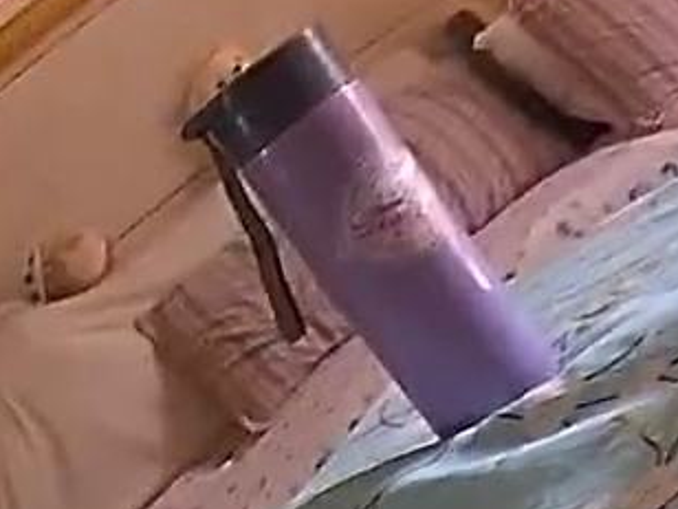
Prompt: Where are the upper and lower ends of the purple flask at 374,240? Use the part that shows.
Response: 241,68 and 514,412

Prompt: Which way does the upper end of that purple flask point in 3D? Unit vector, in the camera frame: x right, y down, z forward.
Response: [-0.64, -0.76, -0.01]

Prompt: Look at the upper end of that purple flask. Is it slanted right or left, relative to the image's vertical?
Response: Left

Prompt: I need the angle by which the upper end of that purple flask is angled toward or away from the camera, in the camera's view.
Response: 1° toward

